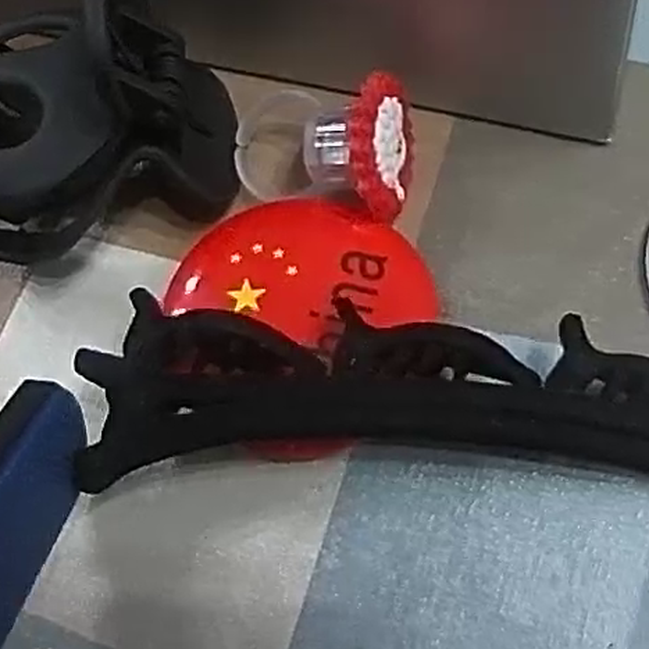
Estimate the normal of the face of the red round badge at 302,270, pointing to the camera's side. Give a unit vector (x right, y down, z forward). [-0.07, -0.44, -0.90]
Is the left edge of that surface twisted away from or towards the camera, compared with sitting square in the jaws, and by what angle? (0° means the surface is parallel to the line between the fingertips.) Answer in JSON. {"direction": "towards", "degrees": 1}
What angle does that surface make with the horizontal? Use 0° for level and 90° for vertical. 4 degrees
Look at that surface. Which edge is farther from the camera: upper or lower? The upper edge
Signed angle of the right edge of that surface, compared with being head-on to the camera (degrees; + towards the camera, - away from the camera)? 6
